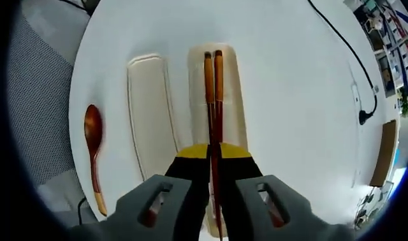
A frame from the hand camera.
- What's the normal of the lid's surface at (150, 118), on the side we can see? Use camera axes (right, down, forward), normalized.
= x=0.03, y=-0.03, z=-1.00
